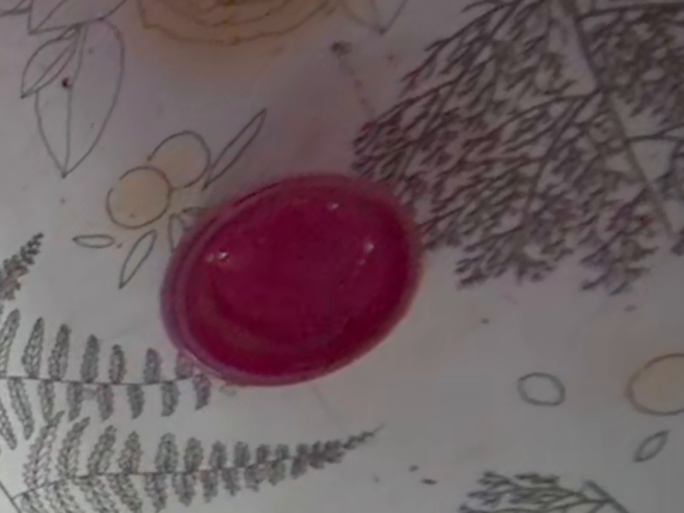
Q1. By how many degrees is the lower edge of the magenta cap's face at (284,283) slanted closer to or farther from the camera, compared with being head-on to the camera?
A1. 4° farther

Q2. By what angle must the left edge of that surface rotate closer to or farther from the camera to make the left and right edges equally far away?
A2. turn it 10° farther from the camera

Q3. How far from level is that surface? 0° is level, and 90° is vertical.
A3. 5°

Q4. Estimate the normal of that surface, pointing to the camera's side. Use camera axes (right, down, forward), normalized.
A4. [0.20, 0.05, -0.98]

